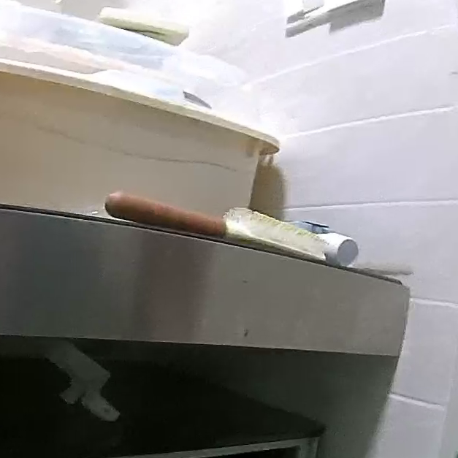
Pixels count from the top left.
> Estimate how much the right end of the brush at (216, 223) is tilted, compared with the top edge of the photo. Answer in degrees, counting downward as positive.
10
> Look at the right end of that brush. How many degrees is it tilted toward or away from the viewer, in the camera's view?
Away from the viewer by 34°.
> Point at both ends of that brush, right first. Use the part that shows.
(327, 246) and (104, 206)
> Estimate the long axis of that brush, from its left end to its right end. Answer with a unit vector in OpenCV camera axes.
[0.82, 0.14, 0.56]
